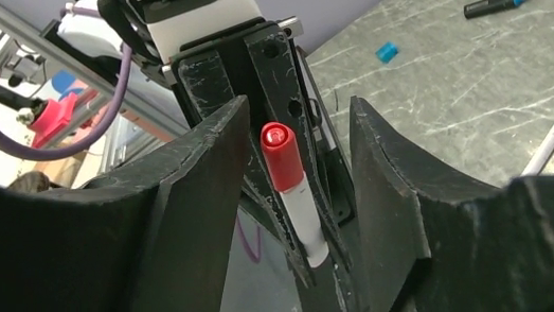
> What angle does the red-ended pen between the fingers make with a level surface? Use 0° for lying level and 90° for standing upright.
65°.
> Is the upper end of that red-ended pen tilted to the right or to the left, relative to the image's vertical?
Left.
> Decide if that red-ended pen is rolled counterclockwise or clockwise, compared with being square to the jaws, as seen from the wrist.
CCW.
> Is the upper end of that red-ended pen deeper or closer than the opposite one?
Closer.
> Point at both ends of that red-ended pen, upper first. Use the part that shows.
(270, 122) and (321, 265)
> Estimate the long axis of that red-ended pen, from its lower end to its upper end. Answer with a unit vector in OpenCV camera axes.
(-0.21, -0.54, -0.82)
